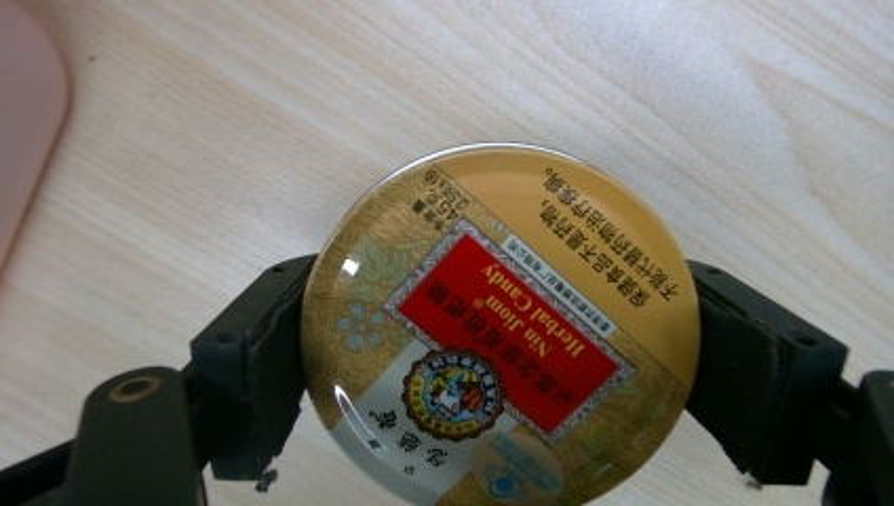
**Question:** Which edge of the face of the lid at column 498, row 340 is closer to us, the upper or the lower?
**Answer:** The upper edge

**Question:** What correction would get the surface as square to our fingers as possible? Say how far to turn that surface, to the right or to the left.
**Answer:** Turn it 2 degrees to the right

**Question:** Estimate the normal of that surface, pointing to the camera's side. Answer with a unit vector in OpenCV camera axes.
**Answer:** [-0.02, 0.16, -0.99]

